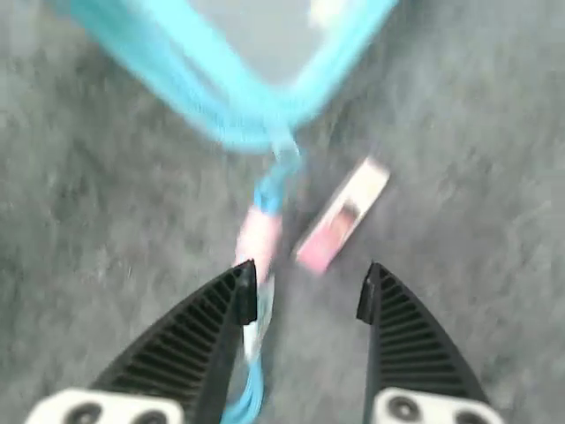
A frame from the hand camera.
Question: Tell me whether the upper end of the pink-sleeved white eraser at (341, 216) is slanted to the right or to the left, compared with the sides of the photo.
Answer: to the right

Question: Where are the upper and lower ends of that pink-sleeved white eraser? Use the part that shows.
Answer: (380, 165) and (304, 266)

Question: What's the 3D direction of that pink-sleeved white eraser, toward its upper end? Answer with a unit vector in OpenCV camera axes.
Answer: x=0.60, y=-0.80, z=0.00

